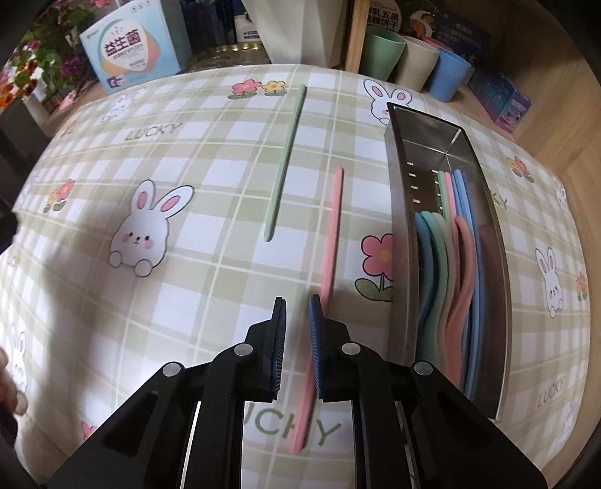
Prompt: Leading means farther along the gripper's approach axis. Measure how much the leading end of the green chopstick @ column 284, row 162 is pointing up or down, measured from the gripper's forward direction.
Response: 53° up

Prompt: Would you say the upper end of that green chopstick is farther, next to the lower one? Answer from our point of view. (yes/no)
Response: Yes

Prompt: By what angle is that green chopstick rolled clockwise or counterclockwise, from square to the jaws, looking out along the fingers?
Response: 10° clockwise

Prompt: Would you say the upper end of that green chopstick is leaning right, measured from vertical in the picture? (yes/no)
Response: Yes

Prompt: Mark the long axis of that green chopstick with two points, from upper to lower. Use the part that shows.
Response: column 304, row 84 and column 266, row 241

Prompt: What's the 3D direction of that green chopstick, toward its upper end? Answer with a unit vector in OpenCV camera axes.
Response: [0.13, -0.91, 0.40]

